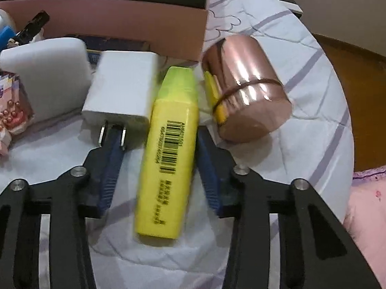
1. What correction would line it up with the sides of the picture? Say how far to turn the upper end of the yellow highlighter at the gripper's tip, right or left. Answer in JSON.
{"turn": "left", "degrees": 8}
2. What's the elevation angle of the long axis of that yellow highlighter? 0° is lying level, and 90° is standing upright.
8°
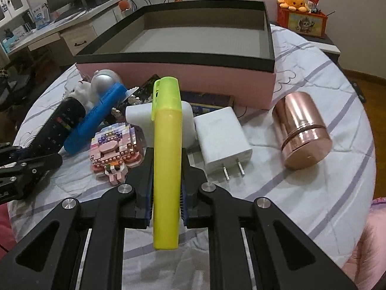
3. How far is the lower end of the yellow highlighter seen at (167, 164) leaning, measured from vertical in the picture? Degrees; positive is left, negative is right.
2
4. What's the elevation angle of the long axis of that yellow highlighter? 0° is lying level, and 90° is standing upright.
22°
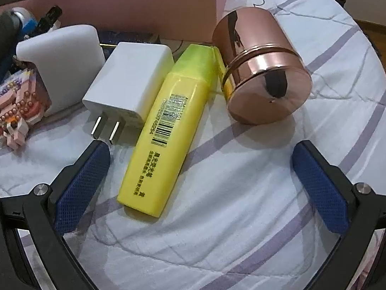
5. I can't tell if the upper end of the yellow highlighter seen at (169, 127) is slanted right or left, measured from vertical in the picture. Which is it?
right
